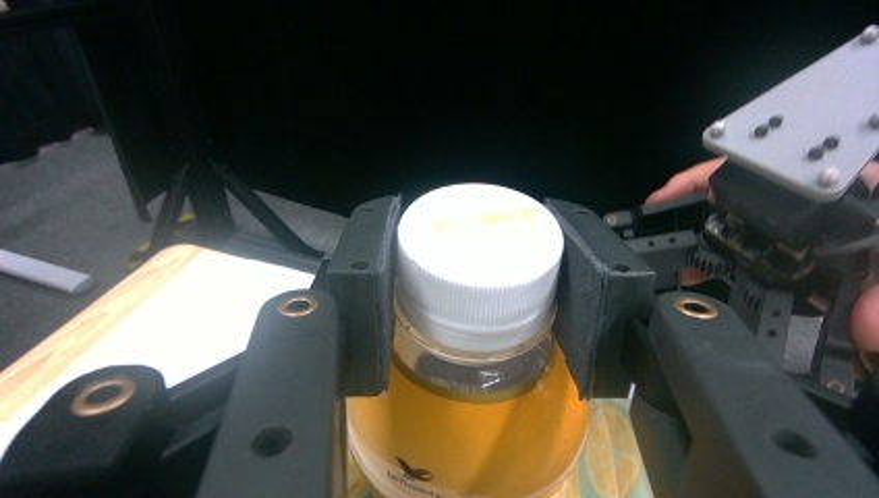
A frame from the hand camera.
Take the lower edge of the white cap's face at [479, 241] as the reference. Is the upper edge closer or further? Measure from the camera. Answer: Further.
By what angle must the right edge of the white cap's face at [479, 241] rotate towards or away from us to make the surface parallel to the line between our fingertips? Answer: Turn it towards us by 1 degree.
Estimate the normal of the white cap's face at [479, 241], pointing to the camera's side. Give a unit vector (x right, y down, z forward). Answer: x=0.01, y=-0.78, z=-0.63
